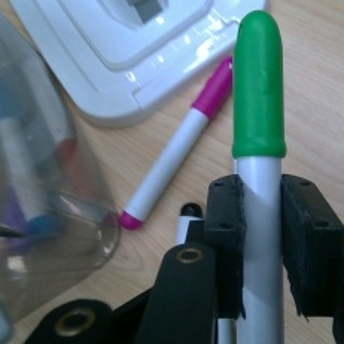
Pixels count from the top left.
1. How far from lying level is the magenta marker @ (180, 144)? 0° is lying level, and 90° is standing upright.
1 degree
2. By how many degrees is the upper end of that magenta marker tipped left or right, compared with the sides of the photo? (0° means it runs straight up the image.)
right by 33 degrees
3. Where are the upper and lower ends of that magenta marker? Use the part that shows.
(235, 61) and (125, 228)
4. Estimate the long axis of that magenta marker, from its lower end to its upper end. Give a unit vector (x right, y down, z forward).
[0.54, -0.84, 0.03]
